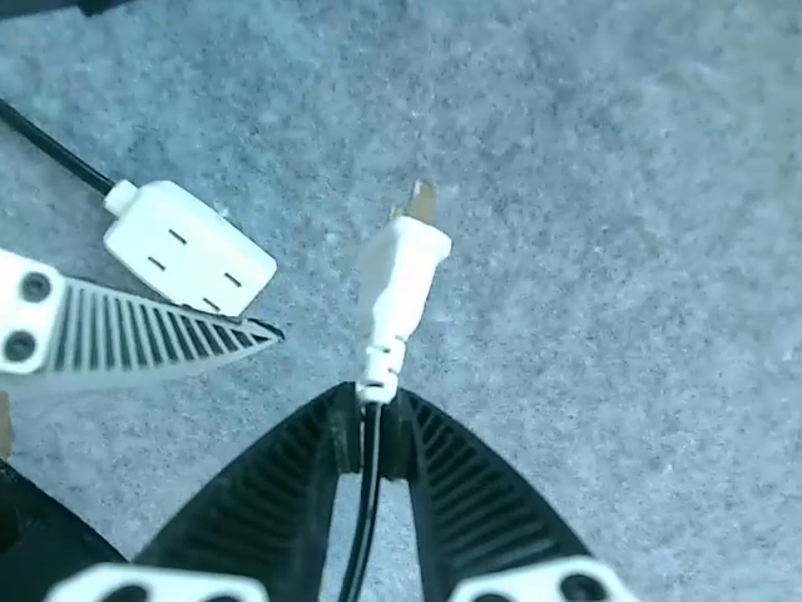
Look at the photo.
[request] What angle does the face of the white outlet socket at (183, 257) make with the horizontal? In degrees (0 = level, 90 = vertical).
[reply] 4°
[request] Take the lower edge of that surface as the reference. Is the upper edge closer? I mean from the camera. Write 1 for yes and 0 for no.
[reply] 1
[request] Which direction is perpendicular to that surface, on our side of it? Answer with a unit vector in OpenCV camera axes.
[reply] [0.04, 0.24, -0.97]
